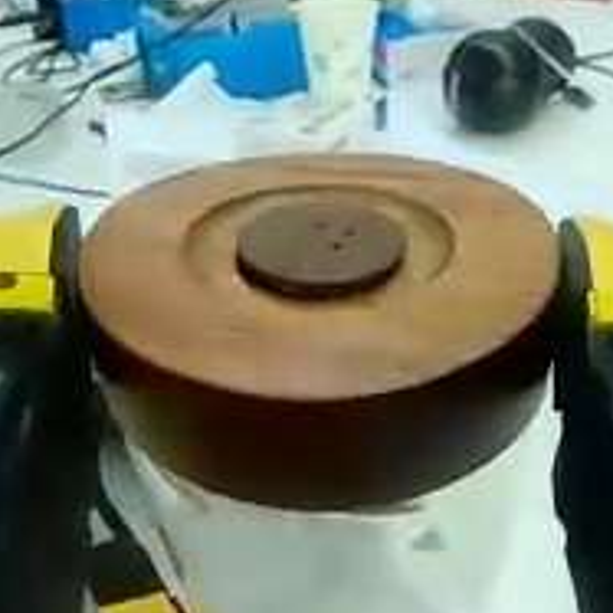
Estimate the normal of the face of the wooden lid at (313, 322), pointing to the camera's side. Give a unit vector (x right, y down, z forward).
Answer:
x=-0.03, y=-0.74, z=-0.67
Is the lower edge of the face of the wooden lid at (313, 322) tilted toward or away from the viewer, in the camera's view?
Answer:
Toward
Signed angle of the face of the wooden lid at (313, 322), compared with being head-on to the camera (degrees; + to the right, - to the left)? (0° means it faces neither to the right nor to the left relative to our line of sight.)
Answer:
-2
